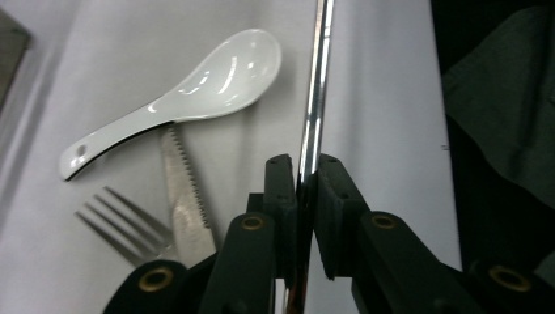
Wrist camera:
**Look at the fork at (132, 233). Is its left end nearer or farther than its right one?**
farther

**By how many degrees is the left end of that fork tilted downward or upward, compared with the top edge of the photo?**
27° up

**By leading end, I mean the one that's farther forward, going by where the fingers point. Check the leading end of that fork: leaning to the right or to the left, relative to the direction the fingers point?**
left

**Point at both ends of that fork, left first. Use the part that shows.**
(81, 206) and (178, 257)

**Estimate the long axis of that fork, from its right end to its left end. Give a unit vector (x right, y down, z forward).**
[-0.91, -0.36, 0.19]

